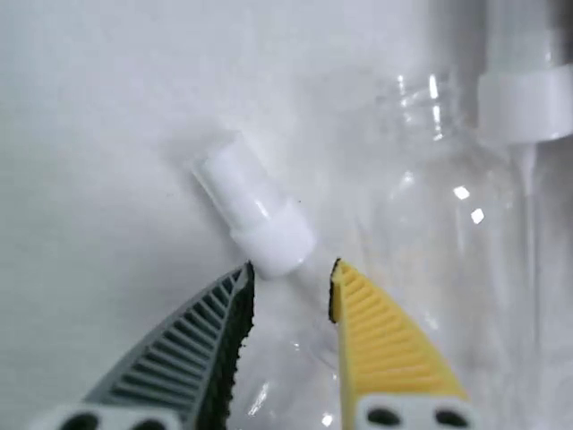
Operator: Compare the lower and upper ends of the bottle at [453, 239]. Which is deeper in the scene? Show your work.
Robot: Ends: upper [409, 70]; lower [501, 429]
Axis, lower to upper (right, down, forward): x=-0.35, y=-0.89, z=-0.30
Result: Lower.
